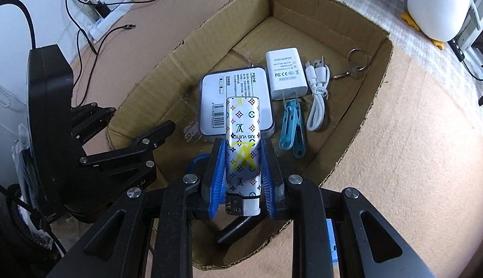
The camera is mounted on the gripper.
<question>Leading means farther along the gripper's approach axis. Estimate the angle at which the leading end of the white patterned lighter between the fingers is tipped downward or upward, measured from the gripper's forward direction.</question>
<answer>61 degrees upward</answer>
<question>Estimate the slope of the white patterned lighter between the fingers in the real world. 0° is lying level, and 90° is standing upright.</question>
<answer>10 degrees</answer>
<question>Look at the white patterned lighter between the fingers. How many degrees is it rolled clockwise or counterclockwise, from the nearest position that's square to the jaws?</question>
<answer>1 degree clockwise</answer>
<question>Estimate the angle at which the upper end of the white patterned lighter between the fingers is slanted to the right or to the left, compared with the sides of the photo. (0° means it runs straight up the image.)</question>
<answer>1 degree to the right</answer>
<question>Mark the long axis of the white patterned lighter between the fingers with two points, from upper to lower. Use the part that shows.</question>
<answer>243,96 and 242,216</answer>
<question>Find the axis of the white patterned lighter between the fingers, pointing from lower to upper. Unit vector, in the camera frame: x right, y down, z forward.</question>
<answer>x=0.01, y=-1.00, z=0.02</answer>
